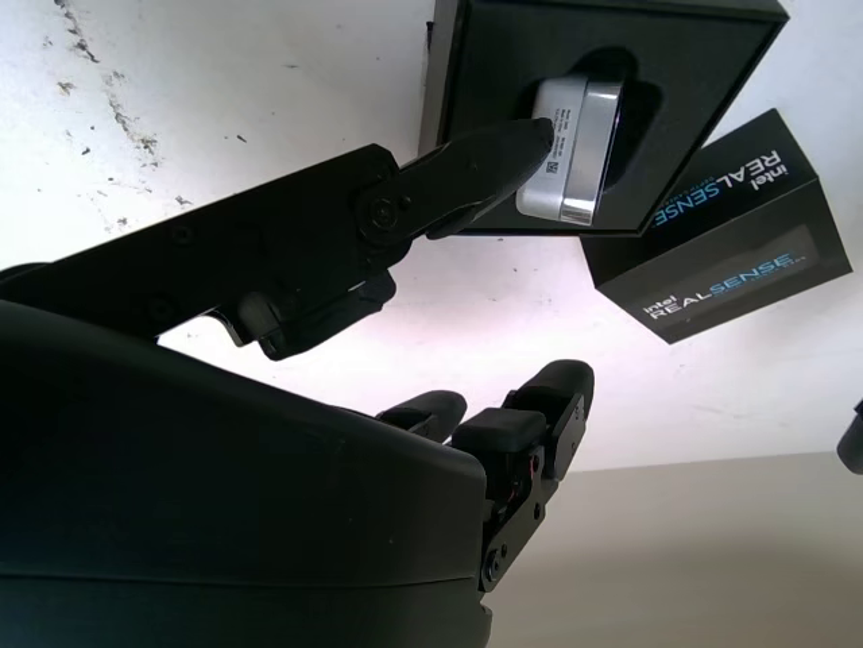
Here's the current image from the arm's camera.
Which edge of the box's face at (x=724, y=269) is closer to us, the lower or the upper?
the upper edge

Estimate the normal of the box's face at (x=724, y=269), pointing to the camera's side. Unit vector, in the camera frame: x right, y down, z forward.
x=0.08, y=0.86, z=-0.51

